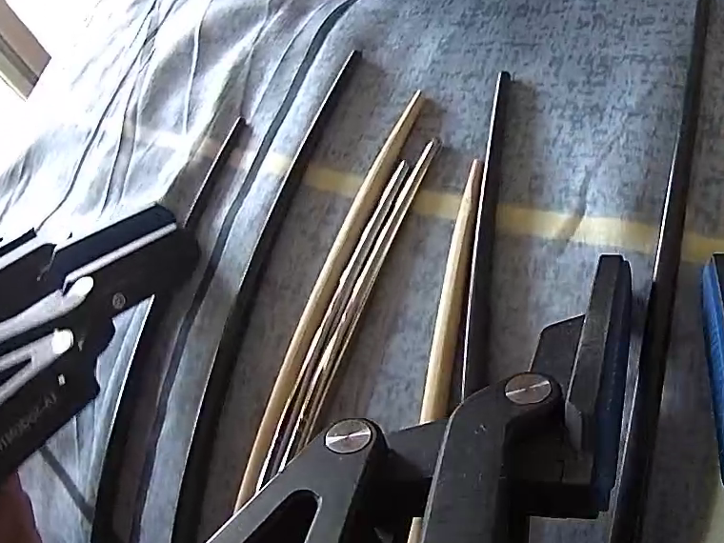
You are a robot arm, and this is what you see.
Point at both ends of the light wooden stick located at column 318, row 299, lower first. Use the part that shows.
column 241, row 511 and column 423, row 93
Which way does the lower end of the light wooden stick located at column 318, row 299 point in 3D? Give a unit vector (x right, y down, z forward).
x=-0.44, y=0.89, z=-0.09
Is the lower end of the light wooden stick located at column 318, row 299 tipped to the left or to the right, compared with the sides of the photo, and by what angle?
left by 23°
